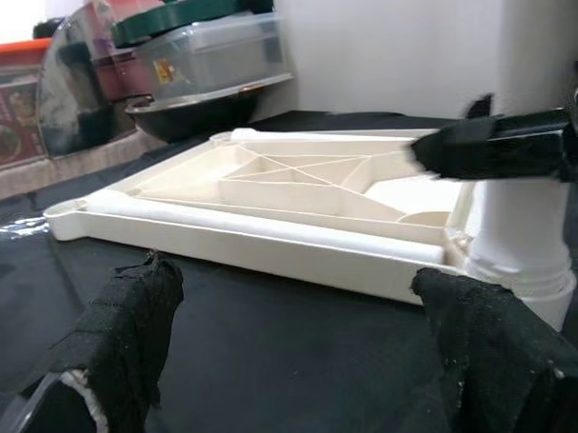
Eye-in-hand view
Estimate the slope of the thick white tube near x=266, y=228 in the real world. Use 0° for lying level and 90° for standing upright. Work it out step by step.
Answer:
Ends: right x=443, y=256; left x=86, y=199
Axis, left to right (right, down, forward): [0.82, 0.11, -0.56]
Up: [-0.15, -0.89, -0.42]
Result: 1°
